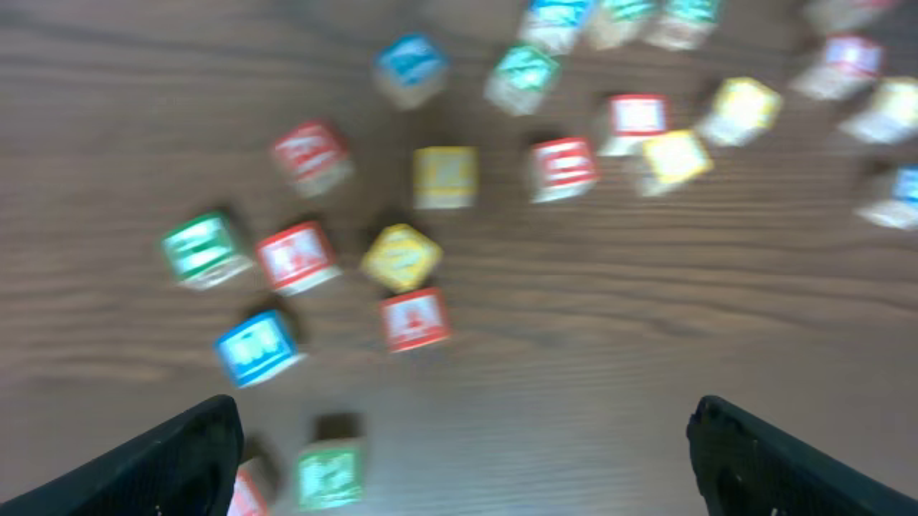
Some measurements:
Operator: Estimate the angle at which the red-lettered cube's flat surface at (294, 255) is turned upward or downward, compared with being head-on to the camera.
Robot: Upward by 12°.
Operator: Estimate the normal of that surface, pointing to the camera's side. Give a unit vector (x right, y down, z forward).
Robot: x=0.08, y=-0.19, z=-0.98
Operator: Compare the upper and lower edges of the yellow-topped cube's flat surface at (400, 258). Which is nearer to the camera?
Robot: The lower edge.
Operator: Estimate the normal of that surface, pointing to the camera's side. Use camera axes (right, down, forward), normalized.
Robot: x=0.09, y=-0.19, z=-0.98
